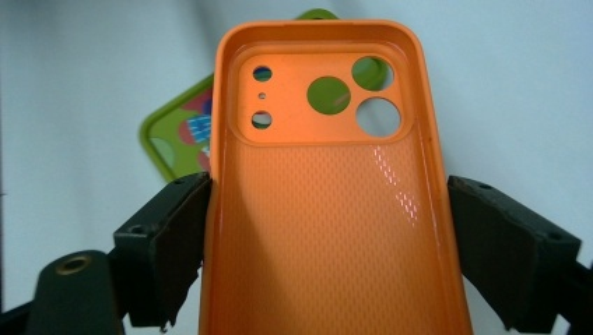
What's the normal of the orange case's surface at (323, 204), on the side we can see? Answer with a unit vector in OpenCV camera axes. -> (0.01, -0.33, -0.94)
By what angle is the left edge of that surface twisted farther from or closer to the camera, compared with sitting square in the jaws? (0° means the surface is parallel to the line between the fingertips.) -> 0 degrees
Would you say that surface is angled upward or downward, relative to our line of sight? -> up
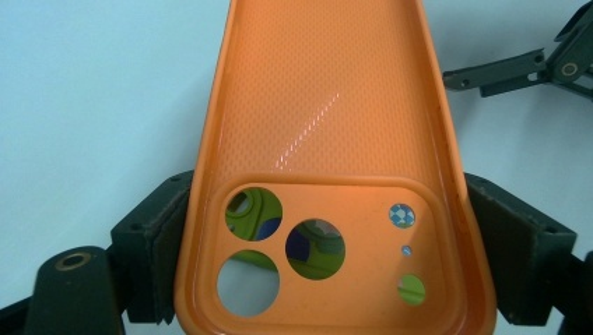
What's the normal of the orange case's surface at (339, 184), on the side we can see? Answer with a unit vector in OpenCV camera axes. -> (0.02, -0.44, -0.90)
